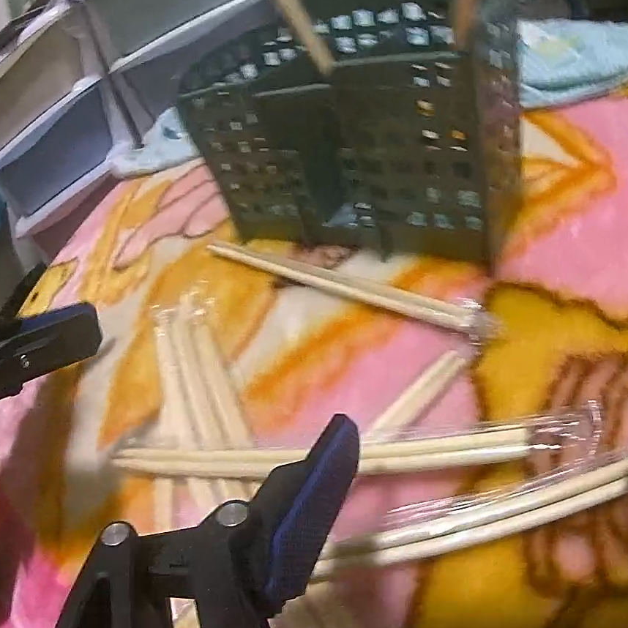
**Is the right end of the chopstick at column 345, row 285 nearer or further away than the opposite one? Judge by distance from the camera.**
nearer

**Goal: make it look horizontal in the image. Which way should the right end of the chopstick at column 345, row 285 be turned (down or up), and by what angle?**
turn it up by 16°

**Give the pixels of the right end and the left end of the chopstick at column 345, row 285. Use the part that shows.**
column 485, row 325 and column 207, row 245

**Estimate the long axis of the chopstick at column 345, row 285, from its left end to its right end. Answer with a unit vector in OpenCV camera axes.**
(0.72, 0.25, -0.65)

